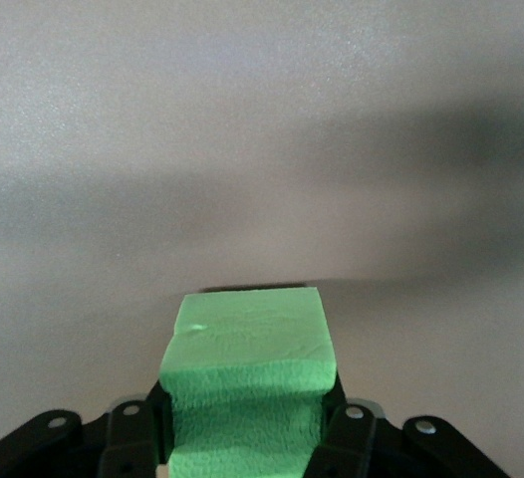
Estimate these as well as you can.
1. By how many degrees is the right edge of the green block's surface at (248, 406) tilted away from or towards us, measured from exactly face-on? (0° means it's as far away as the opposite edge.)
2 deg towards
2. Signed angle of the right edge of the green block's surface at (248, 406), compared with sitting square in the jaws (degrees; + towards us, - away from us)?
-2
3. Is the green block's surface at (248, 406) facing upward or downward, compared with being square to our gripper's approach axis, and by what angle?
9 deg down
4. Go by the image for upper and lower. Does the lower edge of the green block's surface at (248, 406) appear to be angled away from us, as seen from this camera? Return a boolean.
true
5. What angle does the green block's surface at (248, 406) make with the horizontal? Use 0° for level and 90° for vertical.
4 deg
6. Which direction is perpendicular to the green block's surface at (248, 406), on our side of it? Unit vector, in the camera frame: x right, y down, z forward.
x=0.00, y=0.22, z=-0.97
